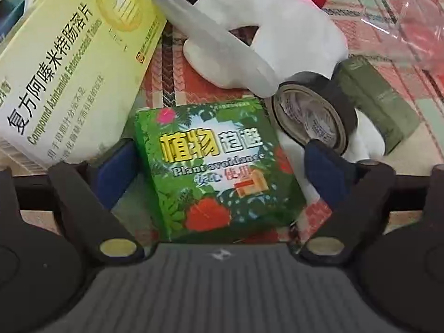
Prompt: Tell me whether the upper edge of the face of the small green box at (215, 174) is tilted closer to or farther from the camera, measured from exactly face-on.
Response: farther

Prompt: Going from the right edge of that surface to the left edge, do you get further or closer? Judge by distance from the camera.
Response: closer

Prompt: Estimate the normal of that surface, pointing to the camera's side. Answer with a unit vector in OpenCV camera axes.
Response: (0.19, -0.39, -0.90)

